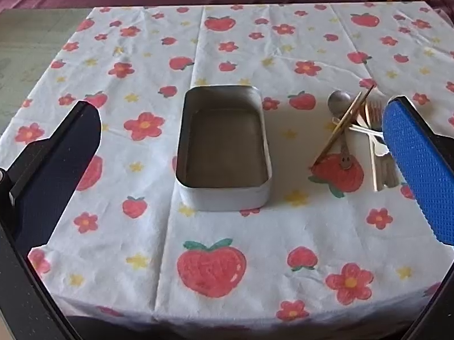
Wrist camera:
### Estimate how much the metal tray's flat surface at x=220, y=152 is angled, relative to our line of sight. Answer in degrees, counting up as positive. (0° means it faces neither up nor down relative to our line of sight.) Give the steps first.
Normal (right, down, forward): [-0.03, -0.61, -0.79]
Result: 41

